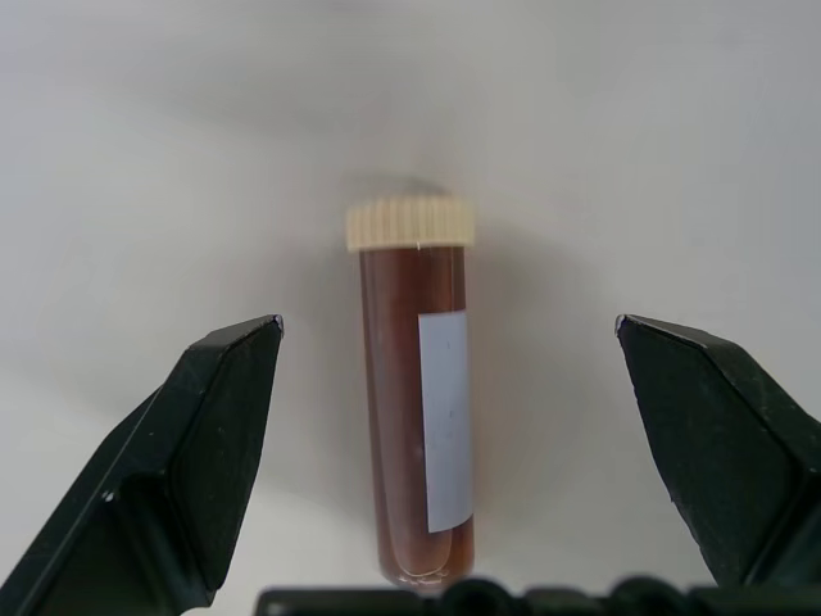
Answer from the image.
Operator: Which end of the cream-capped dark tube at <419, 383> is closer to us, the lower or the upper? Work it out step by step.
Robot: Ends: lower <433, 588>; upper <405, 196>
Axis, upper to lower (right, down, forward): x=0.07, y=0.99, z=0.10
Result: upper
